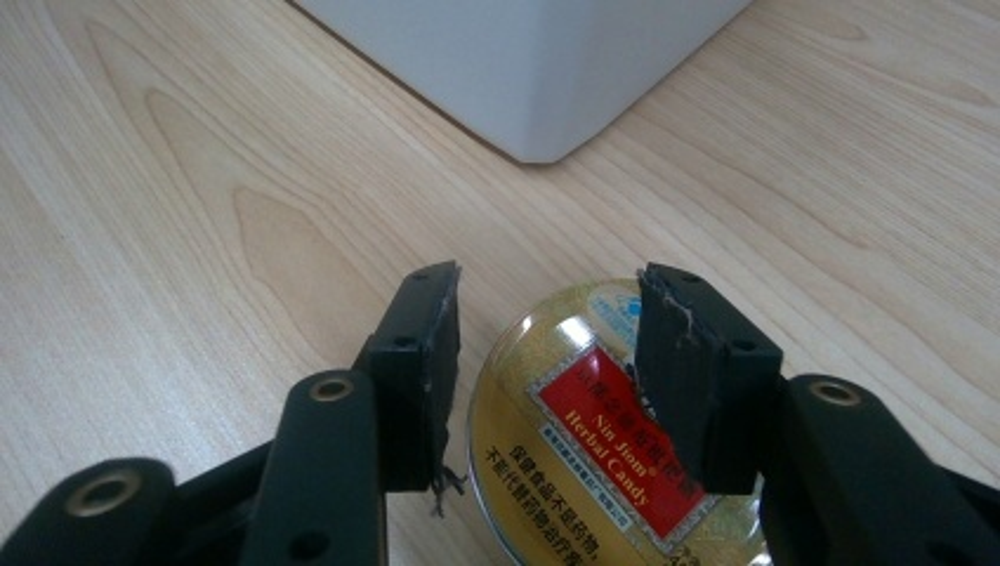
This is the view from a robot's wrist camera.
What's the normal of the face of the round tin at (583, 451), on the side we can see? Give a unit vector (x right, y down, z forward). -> [0.03, -0.48, -0.88]
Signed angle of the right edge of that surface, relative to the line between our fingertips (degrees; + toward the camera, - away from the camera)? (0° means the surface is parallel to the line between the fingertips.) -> -1
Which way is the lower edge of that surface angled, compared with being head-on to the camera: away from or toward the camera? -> toward
